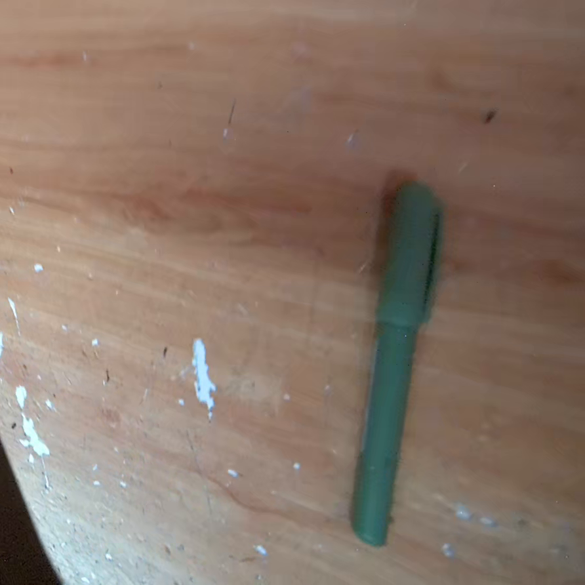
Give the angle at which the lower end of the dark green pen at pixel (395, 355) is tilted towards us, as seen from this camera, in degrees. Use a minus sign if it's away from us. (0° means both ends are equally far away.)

3

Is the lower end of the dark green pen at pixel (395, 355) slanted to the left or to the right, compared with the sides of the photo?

To the left

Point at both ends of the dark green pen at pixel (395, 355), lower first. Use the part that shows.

(365, 542) and (424, 181)

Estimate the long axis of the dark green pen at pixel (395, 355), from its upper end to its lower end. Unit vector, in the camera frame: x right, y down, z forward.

x=-0.22, y=0.97, z=-0.10

